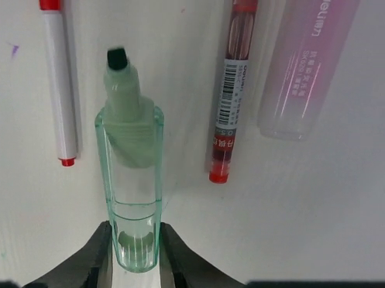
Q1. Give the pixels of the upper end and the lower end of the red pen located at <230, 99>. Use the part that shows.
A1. <245, 0> and <218, 183>

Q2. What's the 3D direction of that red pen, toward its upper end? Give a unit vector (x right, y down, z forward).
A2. x=0.09, y=-0.94, z=-0.32

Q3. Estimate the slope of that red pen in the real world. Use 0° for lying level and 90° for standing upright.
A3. 1 deg

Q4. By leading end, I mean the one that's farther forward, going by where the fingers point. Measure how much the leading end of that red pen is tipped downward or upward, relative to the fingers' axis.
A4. Up by 68 deg

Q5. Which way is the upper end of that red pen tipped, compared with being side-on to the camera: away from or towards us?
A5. Towards

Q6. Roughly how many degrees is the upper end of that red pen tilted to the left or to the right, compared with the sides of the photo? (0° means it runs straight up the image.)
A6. Right by 8 deg

